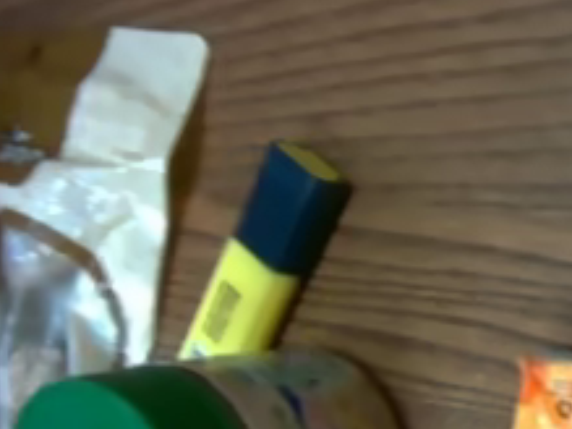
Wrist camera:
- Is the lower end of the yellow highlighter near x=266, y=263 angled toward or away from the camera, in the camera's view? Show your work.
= Ends: lower x=216, y=371; upper x=316, y=155
Axis, upper to lower (right, down, forward): (-0.40, 0.85, 0.34)
Result: away from the camera
